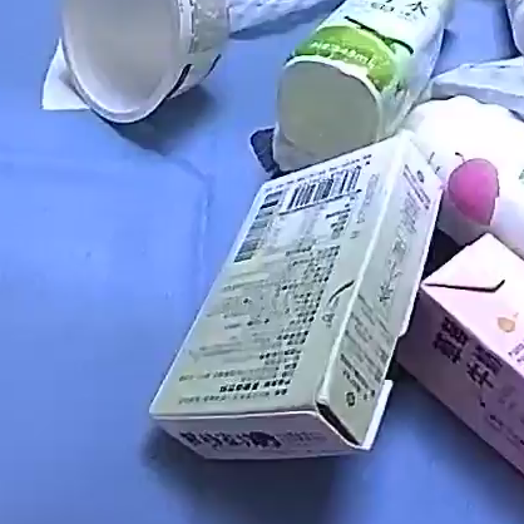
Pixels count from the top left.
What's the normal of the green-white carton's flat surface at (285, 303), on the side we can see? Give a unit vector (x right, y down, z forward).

[-0.60, -0.62, -0.51]

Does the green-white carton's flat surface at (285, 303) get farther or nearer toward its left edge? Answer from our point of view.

Farther

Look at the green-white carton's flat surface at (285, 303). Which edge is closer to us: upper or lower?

Lower

